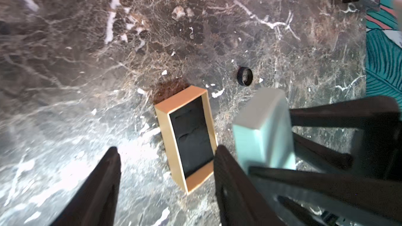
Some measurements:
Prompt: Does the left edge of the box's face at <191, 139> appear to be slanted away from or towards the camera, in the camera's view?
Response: towards the camera

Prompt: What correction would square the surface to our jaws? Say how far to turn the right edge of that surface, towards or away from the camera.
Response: turn it towards the camera by 30 deg

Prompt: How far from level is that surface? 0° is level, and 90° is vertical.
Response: 2 deg

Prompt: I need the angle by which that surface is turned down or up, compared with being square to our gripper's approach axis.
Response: up by 28 deg

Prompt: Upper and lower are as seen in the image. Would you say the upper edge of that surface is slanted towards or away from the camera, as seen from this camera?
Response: towards the camera

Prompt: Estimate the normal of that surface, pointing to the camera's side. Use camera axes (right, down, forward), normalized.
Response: (0.64, 0.23, -0.74)

